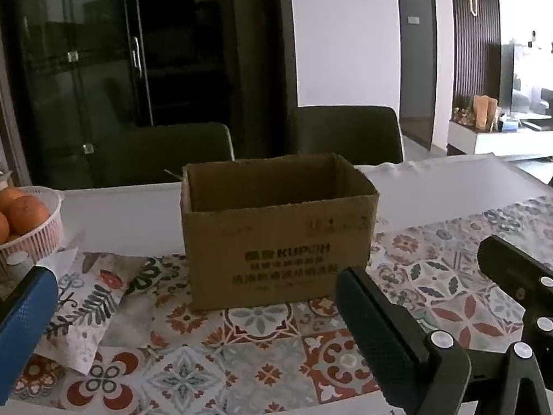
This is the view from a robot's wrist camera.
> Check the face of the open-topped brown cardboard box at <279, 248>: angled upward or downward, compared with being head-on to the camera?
Down
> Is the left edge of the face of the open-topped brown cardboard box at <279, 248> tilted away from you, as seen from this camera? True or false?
False
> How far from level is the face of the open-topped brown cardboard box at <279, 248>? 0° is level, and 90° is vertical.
90°
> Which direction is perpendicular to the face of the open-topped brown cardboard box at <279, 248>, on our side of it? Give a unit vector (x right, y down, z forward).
x=0.20, y=0.48, z=-0.86
